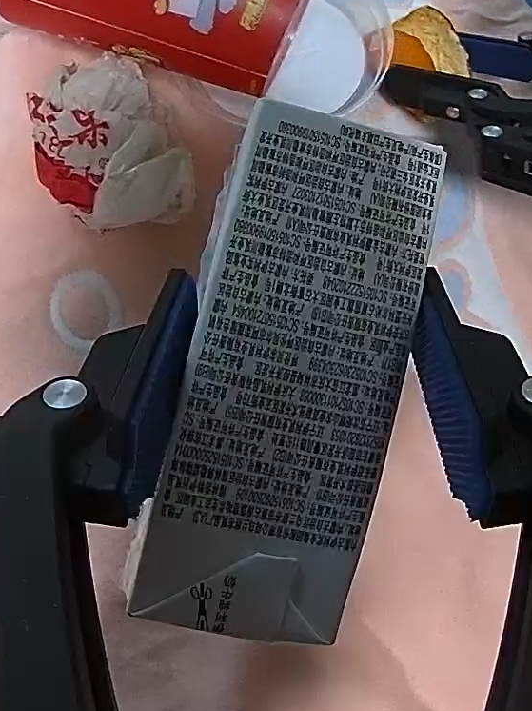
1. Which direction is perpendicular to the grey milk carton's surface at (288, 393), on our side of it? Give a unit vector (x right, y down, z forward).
x=0.03, y=-0.03, z=-1.00
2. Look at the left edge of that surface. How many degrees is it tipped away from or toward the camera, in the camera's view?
4 deg toward
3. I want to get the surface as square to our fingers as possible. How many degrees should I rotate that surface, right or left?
turn it 5 deg left
